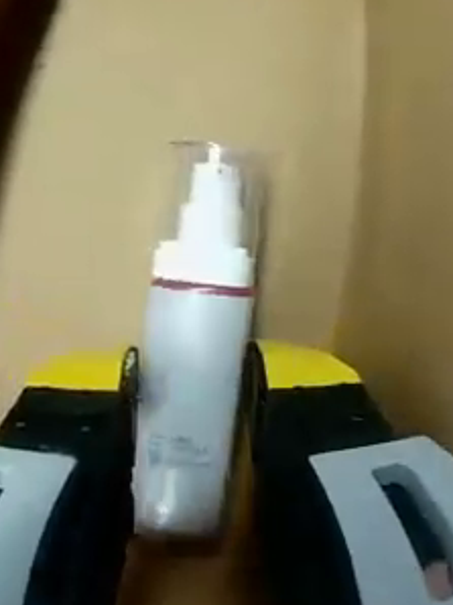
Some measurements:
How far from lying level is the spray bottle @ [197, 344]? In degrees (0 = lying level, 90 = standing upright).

6 degrees

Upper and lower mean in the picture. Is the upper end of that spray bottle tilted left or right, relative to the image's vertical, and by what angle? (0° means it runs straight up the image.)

Right by 7 degrees

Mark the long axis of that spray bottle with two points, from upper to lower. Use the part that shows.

[217, 143] and [171, 540]

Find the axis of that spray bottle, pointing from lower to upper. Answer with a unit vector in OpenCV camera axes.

(0.09, -1.00, 0.02)

